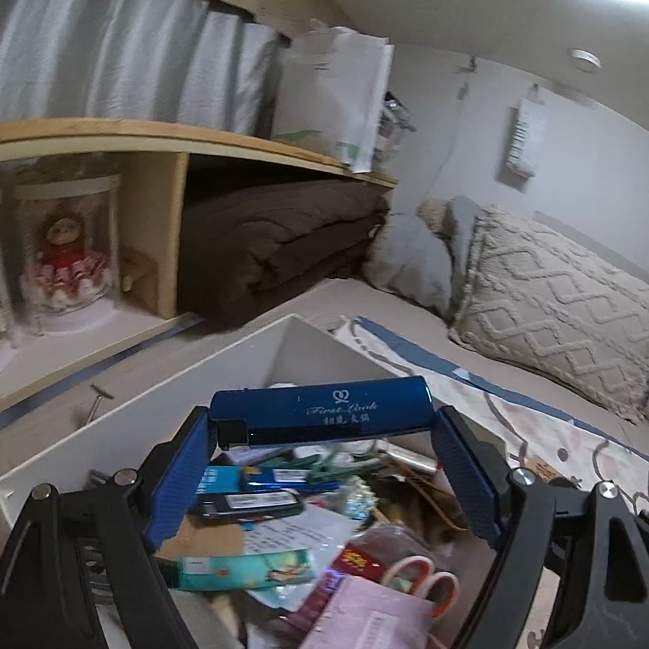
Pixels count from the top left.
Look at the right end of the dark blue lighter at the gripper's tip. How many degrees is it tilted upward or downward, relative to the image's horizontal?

Upward by 5 degrees.

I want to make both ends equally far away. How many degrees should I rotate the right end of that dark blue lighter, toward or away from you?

Turn it toward me by 4 degrees.

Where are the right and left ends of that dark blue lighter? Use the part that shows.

(432, 401) and (210, 422)

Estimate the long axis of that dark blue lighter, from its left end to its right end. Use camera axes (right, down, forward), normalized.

[0.99, -0.07, 0.09]

